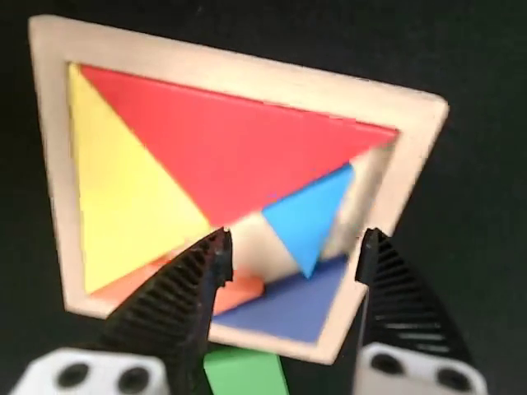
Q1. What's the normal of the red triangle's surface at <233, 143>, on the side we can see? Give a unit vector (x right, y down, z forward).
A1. [-0.03, 0.52, -0.86]

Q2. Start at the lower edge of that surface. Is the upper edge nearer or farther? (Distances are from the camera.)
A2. nearer

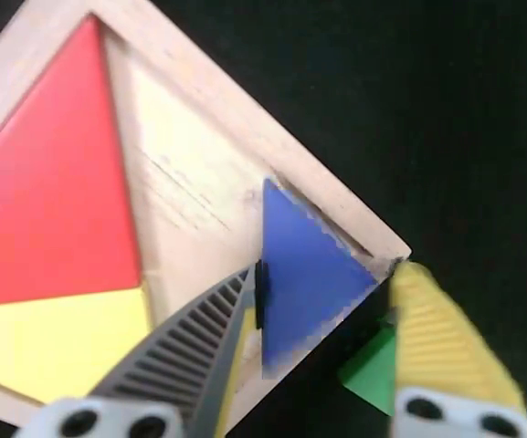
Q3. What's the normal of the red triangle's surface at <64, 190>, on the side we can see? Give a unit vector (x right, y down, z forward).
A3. [0.19, 0.35, -0.92]

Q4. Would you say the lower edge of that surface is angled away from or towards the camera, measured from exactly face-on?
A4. away from the camera

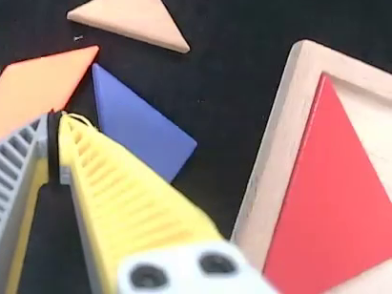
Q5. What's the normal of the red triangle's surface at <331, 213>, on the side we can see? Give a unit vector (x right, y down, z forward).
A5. [0.32, -0.01, -0.95]

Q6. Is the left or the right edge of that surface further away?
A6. the right edge

